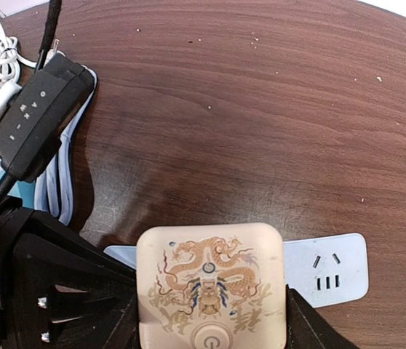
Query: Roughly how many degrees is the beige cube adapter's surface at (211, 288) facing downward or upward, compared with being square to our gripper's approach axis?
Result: up by 42°
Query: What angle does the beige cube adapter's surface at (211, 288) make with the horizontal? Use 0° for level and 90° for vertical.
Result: 5°
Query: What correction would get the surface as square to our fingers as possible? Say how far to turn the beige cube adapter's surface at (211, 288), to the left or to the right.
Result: turn it right by 1°
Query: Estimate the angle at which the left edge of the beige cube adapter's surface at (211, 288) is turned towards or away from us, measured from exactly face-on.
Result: away by 1°
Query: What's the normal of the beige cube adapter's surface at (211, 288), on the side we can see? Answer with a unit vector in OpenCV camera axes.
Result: [-0.04, -0.31, -0.95]
